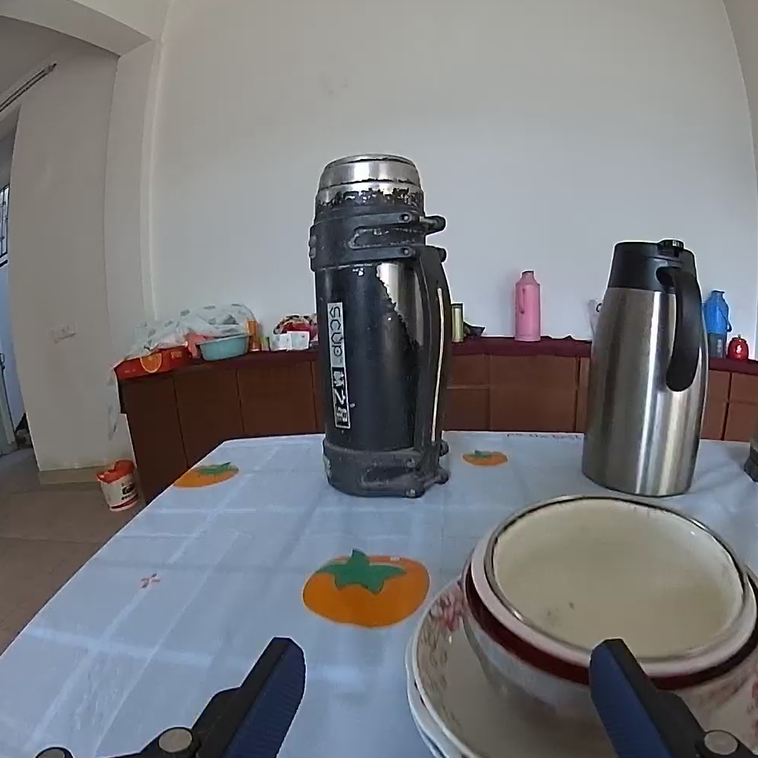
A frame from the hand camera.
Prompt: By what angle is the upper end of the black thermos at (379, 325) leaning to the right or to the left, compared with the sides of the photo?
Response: 5° left

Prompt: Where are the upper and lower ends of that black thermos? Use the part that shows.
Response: (368, 154) and (395, 499)

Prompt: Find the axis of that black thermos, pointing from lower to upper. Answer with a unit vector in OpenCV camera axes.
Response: x=-0.10, y=-0.98, z=-0.15

